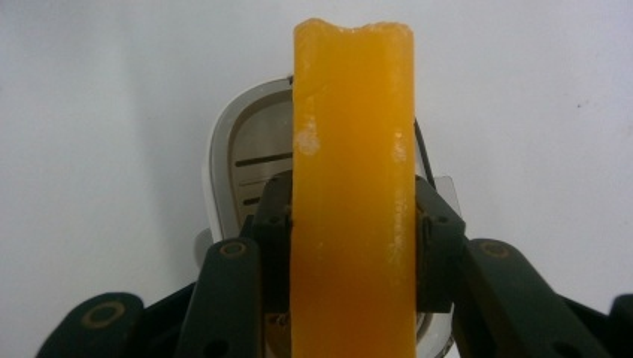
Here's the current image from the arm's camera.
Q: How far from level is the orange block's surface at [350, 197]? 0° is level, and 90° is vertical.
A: 4 deg.
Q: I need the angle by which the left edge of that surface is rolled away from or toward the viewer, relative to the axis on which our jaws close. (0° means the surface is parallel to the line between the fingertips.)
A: Away from the viewer by 3 deg.
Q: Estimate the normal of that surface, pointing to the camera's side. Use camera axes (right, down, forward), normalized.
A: [-0.05, -0.03, -1.00]
